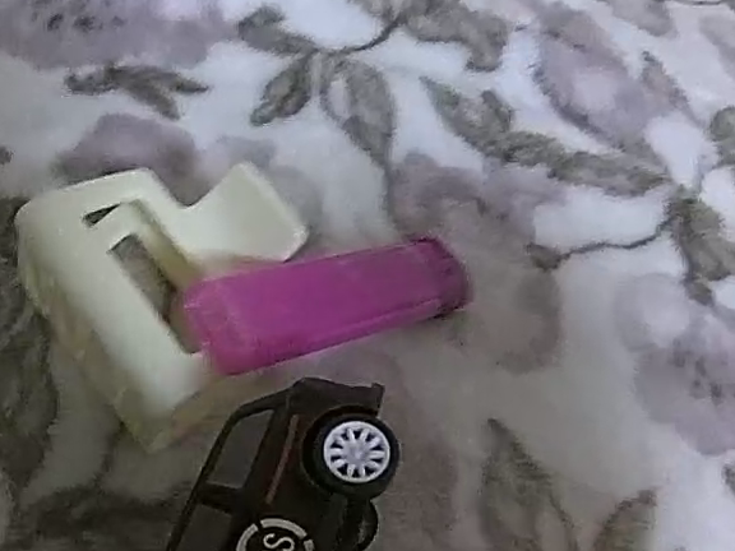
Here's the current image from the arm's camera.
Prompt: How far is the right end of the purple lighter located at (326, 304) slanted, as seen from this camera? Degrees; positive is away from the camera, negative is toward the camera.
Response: 48

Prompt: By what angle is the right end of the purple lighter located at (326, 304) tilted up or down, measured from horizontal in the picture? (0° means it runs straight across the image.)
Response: Up by 15°

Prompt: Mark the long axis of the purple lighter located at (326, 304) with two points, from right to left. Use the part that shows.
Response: (465, 267) and (188, 342)

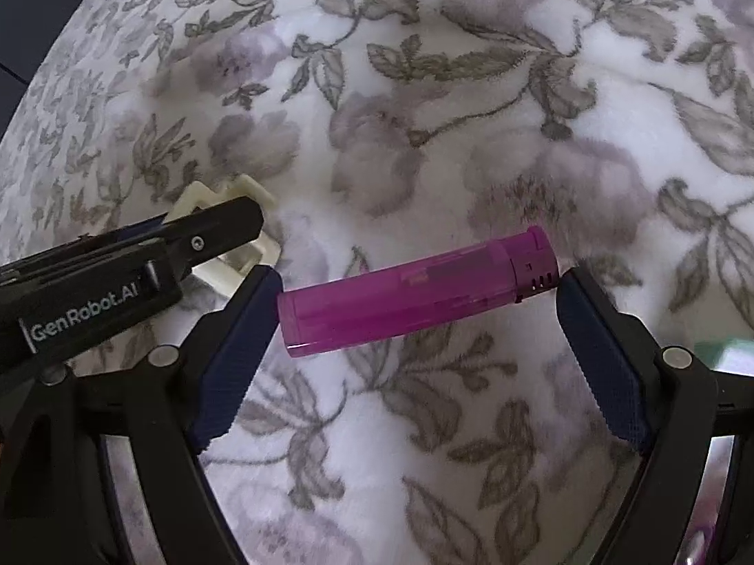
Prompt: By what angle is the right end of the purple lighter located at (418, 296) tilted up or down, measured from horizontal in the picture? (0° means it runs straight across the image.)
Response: Up by 16°

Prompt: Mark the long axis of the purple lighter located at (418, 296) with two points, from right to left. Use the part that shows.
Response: (553, 251) and (281, 330)

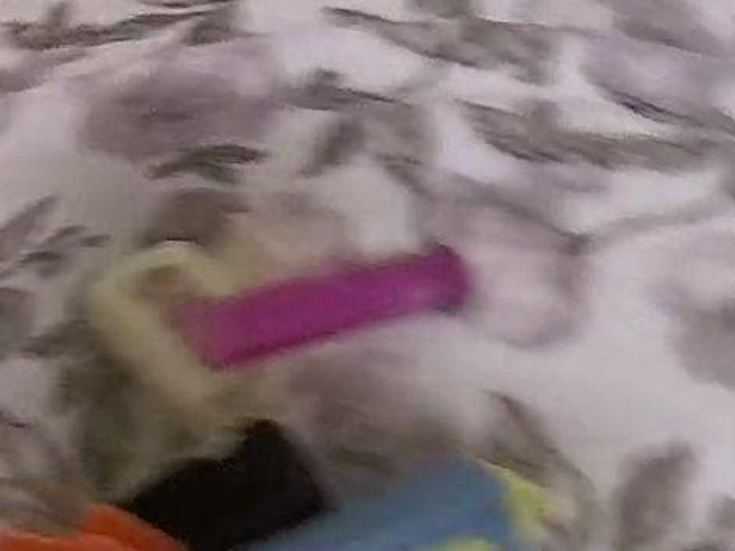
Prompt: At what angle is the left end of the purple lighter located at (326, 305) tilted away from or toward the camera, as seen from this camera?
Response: Toward by 26°

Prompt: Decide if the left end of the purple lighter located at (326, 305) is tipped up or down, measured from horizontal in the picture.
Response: Down

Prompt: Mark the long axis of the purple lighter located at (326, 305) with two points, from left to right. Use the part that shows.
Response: (186, 346) and (467, 267)

